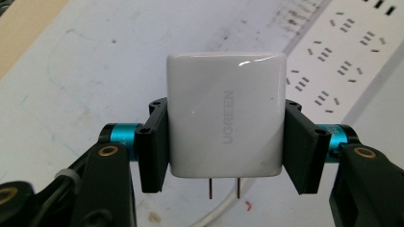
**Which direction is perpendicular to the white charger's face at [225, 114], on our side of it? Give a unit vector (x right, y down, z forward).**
[-0.03, 0.14, -0.99]

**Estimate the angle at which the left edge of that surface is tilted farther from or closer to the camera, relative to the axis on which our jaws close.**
1 degree farther from the camera.

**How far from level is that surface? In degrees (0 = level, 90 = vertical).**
15 degrees.

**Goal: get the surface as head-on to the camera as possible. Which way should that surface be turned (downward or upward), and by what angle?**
Turn it 9 degrees upward.

